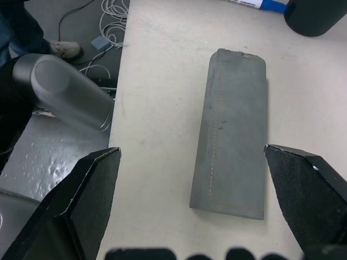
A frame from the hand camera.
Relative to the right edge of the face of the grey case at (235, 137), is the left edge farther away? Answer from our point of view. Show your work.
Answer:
Normal (right, down, forward): x=0.12, y=-0.32, z=-0.94
Result: No.
